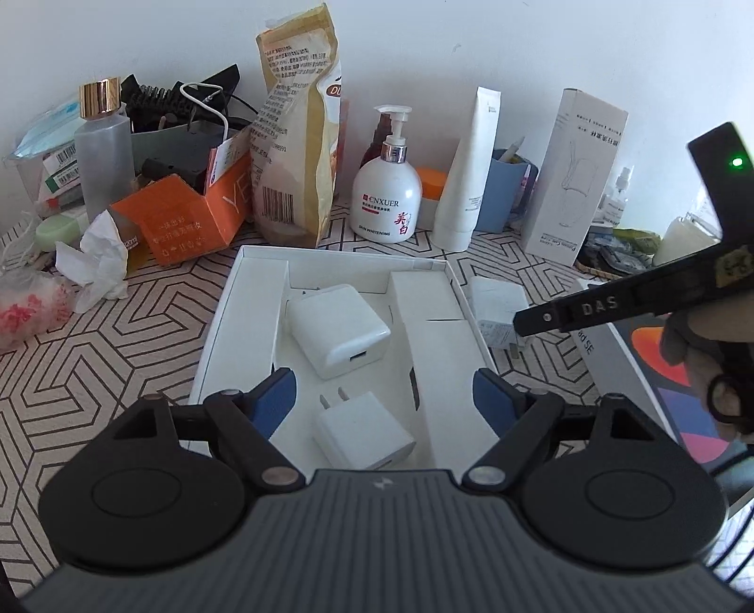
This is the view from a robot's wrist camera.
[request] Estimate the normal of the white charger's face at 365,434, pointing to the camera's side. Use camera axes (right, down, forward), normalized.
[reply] (0.12, -0.76, -0.63)
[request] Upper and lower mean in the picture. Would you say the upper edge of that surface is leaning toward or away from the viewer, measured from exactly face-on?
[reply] Away from the viewer
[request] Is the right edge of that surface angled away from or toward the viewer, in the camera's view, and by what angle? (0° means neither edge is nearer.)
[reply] Away from the viewer by 6 deg
